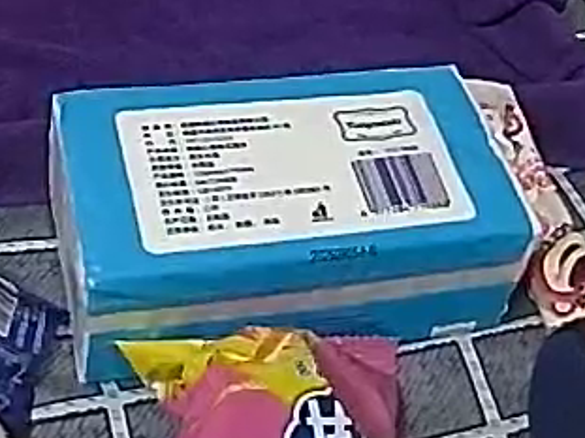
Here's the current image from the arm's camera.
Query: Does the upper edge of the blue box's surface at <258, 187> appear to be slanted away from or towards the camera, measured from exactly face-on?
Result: away
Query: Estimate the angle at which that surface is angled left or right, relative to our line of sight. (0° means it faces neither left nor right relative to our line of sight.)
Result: right by 11°
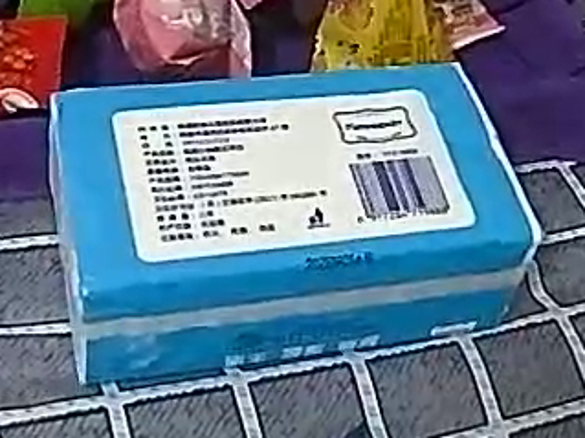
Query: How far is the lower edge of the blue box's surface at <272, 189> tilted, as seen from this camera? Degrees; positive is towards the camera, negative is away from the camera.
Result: 39
